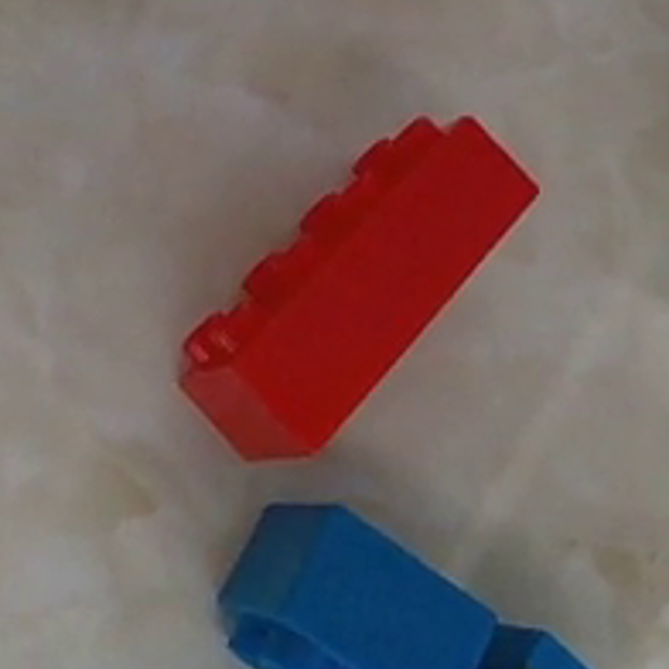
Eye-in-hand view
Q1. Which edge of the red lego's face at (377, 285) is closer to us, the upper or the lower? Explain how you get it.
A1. Normal (right, down, forward): x=0.36, y=-0.13, z=-0.93
Result: Lower.

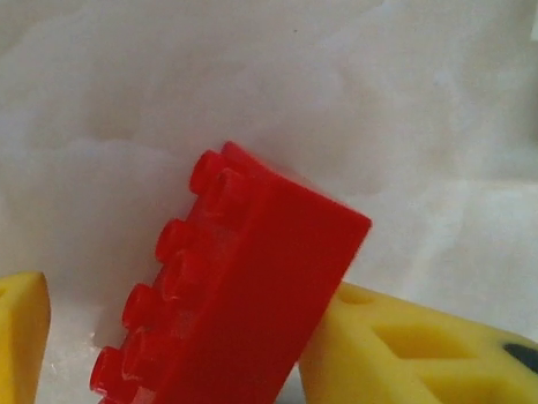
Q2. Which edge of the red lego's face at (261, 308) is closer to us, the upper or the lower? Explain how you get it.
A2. Normal (right, down, forward): x=0.27, y=0.31, z=-0.91
Result: Upper.

